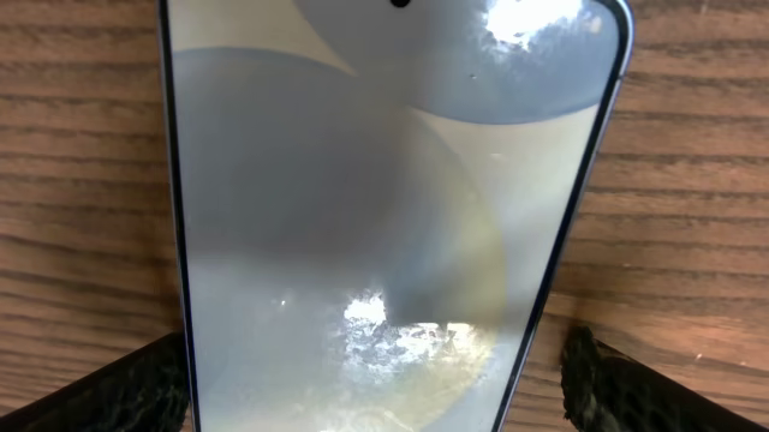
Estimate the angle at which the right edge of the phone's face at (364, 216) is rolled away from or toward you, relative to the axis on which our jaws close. 0°
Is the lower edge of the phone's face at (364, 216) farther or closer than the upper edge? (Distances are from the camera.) farther
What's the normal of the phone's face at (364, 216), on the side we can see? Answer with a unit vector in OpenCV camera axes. (-0.01, 0.39, -0.92)
